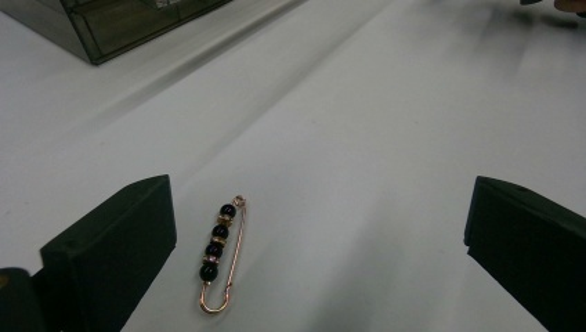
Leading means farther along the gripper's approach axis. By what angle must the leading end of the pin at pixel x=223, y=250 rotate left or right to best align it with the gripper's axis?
turn it 7 degrees left

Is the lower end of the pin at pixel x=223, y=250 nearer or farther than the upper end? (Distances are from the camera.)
nearer

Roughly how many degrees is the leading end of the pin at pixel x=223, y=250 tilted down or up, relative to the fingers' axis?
36 degrees up

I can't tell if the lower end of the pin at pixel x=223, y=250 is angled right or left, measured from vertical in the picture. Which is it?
left

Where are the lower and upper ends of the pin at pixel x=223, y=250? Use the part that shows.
x=208, y=313 and x=236, y=195

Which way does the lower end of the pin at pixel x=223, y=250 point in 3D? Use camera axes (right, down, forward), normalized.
[-0.10, 0.80, -0.59]

